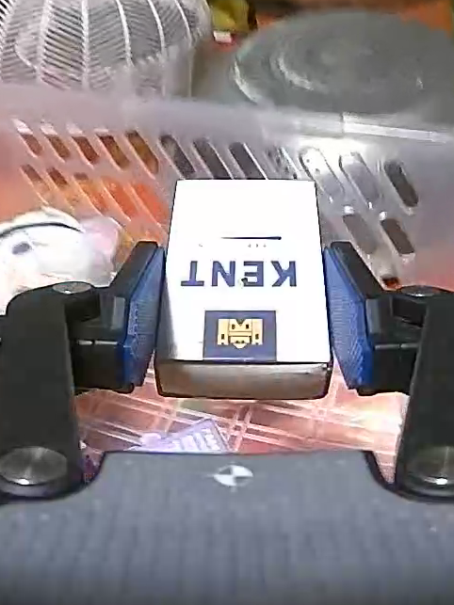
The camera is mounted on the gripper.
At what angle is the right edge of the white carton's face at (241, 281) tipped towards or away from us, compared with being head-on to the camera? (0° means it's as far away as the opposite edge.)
1° away.

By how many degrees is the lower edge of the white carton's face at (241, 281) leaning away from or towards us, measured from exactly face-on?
39° towards.

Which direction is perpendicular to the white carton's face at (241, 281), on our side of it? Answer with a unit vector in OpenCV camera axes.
x=0.00, y=-0.60, z=-0.80

